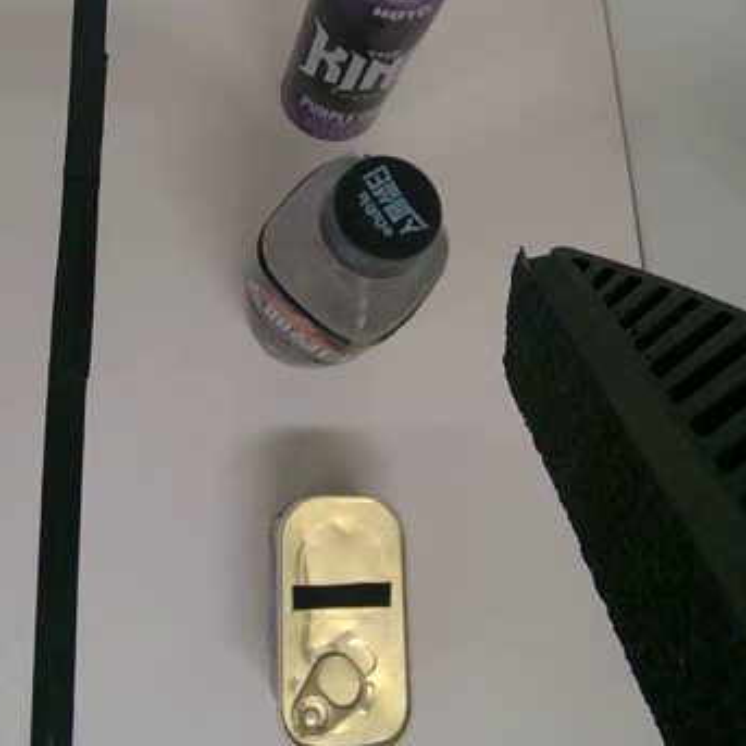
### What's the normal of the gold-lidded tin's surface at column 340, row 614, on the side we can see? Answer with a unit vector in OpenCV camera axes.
x=0.21, y=-0.13, z=-0.97

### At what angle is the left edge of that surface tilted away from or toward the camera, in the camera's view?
10° toward

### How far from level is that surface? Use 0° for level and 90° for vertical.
2°

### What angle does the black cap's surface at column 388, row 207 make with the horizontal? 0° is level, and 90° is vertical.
1°

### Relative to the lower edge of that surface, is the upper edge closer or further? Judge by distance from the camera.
further

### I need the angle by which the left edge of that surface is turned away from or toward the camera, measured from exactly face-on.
14° toward

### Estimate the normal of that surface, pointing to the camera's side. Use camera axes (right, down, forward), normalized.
x=0.22, y=-0.14, z=-0.97

